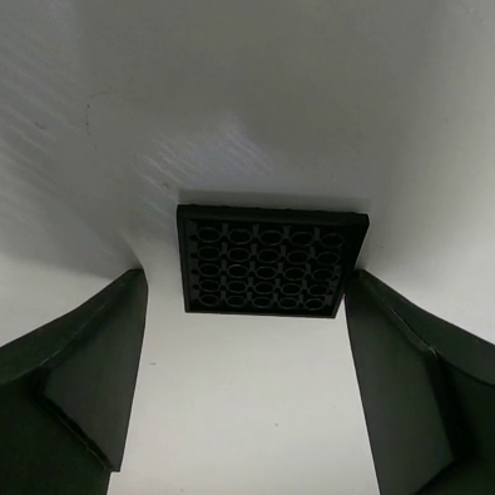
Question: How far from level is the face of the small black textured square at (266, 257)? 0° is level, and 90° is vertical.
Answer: 0°

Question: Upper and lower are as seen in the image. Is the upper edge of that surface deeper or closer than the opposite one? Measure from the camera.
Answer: closer

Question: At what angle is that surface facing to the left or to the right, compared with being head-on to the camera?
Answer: 0°

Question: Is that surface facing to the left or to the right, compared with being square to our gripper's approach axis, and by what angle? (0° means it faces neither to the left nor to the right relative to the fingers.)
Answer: 1° left

